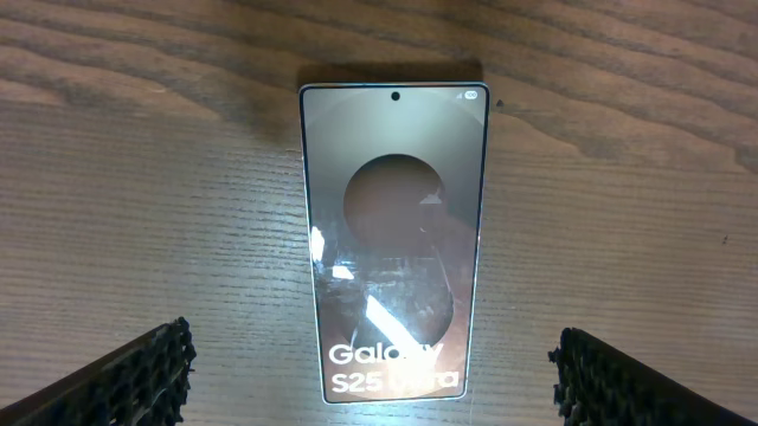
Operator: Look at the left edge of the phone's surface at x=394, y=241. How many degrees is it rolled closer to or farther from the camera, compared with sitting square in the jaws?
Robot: 4° closer to the camera
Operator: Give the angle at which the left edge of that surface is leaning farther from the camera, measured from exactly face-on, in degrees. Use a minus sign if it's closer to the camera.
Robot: -7
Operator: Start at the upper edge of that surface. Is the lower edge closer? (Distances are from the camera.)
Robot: no
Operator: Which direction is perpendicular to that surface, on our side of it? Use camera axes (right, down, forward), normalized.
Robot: [0.07, 0.34, -0.94]
